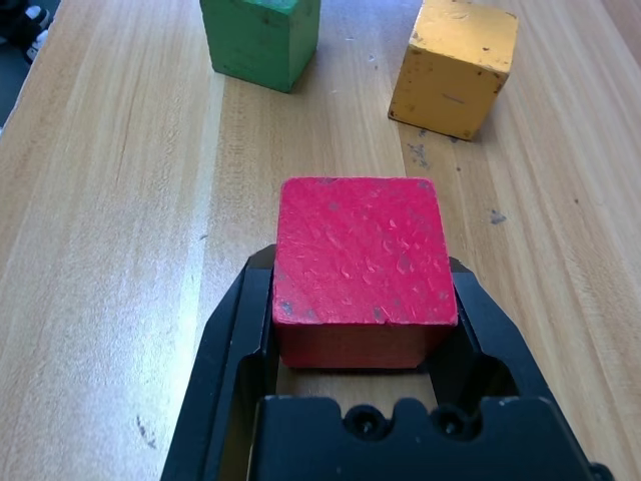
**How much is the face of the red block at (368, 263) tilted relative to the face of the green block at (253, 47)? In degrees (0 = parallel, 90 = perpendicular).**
90 degrees

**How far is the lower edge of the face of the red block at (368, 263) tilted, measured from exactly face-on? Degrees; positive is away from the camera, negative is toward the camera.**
-26

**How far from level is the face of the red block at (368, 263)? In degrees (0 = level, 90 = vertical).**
3 degrees

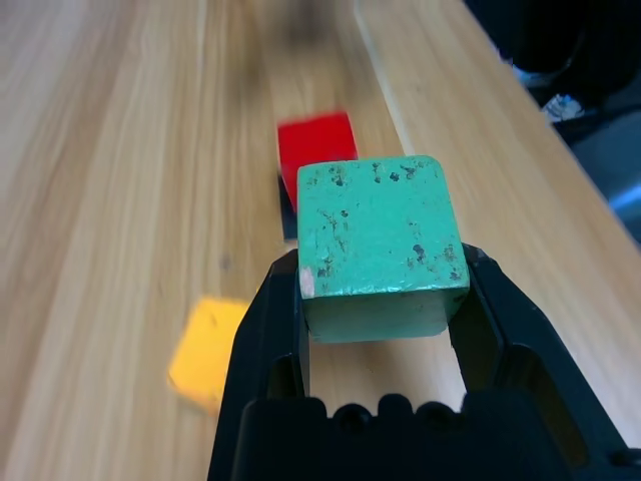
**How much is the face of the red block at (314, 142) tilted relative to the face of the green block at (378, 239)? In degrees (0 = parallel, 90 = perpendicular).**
6 degrees

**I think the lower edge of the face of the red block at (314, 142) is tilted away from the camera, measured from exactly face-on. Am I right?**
no

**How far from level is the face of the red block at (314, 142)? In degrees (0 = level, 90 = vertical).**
1 degree

